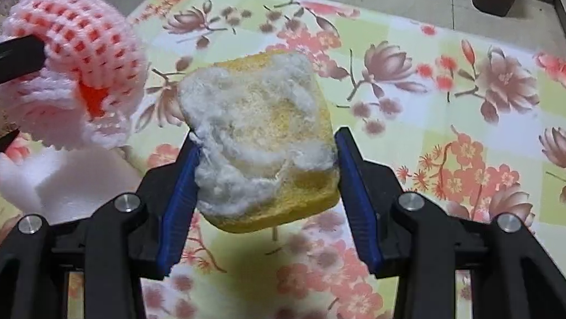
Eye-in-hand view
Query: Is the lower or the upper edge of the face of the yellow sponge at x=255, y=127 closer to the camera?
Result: The lower edge
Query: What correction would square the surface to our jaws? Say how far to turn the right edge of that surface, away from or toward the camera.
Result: 0 degrees
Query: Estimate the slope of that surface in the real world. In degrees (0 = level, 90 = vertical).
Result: 8 degrees
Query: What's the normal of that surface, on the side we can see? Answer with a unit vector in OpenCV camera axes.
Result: [0.03, -0.37, -0.93]
